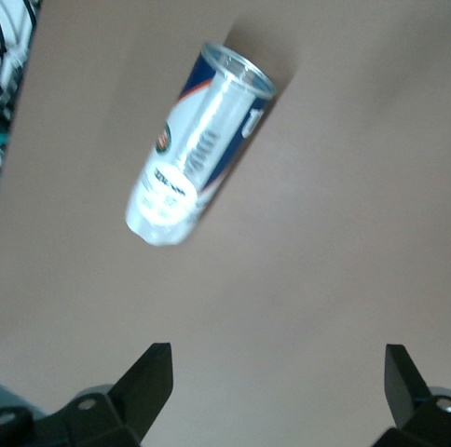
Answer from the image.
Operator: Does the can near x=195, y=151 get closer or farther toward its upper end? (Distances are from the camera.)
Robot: closer
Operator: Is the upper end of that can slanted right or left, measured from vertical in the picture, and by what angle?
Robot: right by 27°
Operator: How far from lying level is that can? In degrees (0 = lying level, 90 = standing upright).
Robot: 1°
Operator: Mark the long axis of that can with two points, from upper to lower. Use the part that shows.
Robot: x=244, y=57 and x=148, y=243
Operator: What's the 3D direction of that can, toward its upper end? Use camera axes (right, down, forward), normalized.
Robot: [0.44, -0.70, -0.56]
